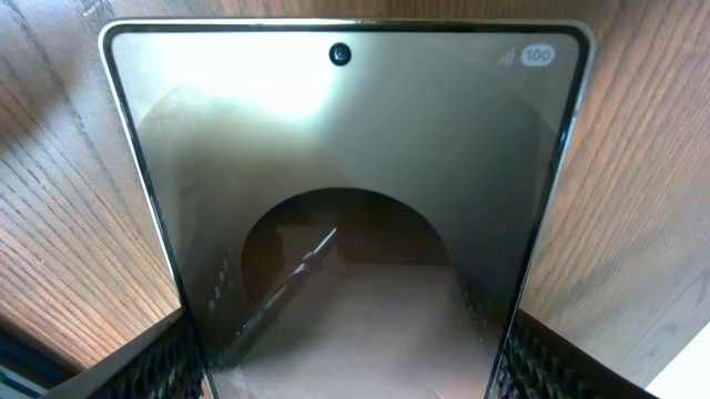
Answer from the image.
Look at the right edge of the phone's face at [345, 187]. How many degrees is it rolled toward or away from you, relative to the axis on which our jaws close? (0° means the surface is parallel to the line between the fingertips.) 1 deg toward
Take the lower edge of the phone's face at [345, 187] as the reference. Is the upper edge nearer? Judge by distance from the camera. yes
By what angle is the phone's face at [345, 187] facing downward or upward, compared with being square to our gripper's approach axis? 1 deg down
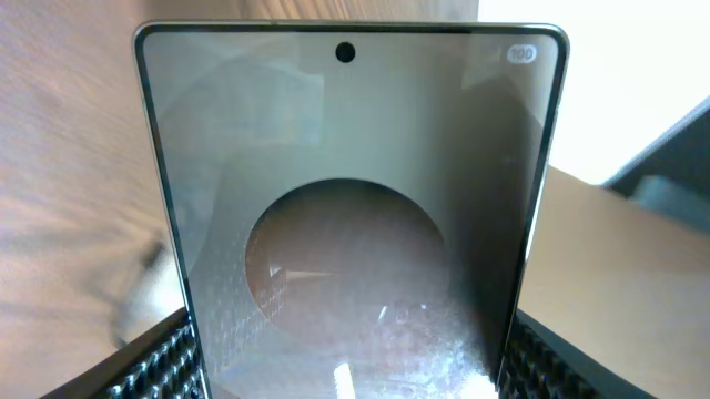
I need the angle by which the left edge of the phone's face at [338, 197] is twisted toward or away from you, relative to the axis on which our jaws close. 1 deg away
